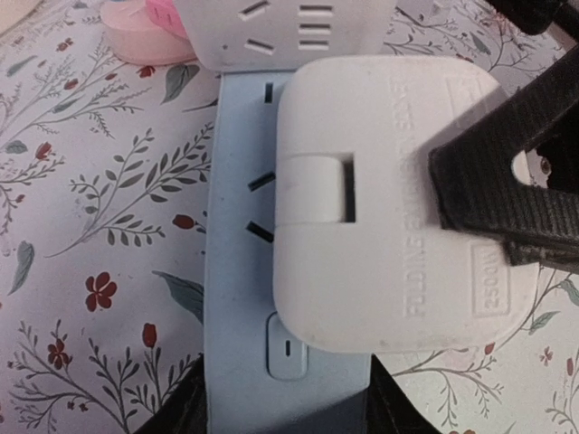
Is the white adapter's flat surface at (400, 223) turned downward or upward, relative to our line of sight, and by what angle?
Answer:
8 degrees up
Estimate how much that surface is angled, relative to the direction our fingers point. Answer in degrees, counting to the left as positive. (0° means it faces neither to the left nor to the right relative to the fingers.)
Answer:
14
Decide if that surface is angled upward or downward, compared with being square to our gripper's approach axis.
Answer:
up
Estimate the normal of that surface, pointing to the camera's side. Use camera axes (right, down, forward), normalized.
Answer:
[-0.20, -0.16, -0.97]
